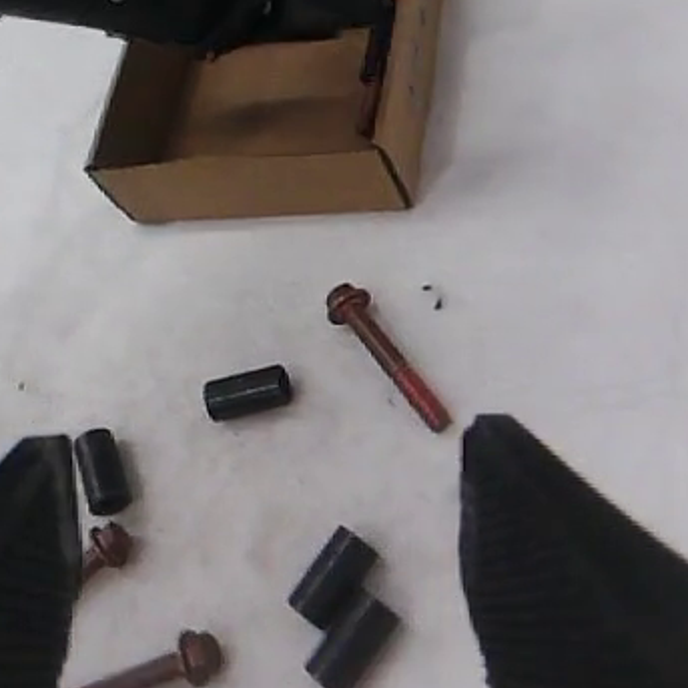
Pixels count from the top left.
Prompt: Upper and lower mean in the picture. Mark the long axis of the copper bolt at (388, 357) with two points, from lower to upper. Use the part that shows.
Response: (445, 429) and (334, 288)

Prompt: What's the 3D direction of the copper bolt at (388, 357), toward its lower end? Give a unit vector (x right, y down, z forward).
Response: [0.53, 0.70, -0.48]

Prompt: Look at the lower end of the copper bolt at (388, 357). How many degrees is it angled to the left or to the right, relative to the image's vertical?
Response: Right by 38 deg

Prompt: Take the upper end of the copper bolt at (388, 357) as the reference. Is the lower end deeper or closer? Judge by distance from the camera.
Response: Closer

